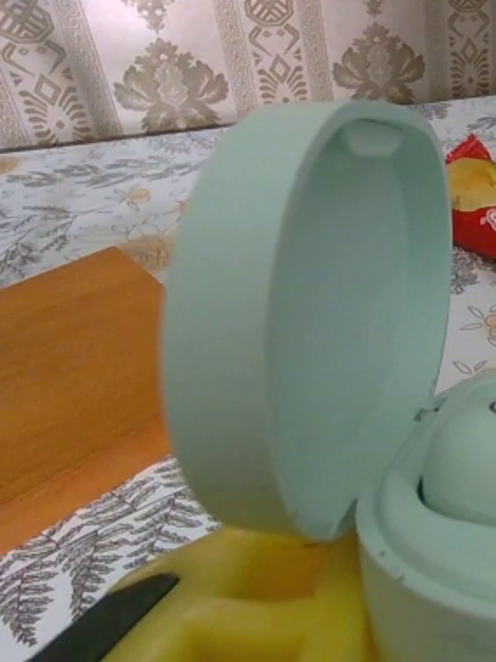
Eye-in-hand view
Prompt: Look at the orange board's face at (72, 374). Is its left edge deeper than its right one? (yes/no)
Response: Yes

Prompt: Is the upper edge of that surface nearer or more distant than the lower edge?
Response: More distant

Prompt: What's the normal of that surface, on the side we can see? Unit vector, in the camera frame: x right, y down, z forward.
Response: (-0.21, -0.76, -0.62)

